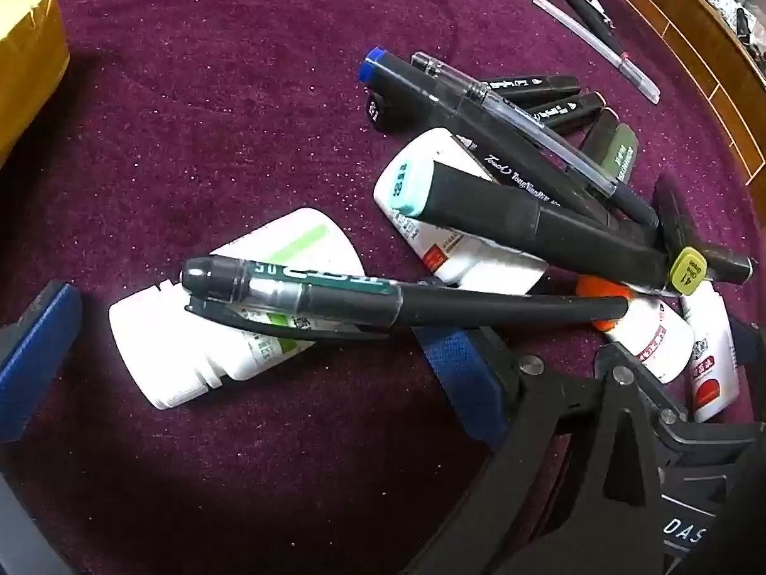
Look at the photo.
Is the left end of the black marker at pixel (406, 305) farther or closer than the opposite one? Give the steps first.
Ends: left (181, 274); right (626, 306)
Axis, right to left (right, down, forward): x=-0.91, y=-0.11, z=-0.39
Result: Closer
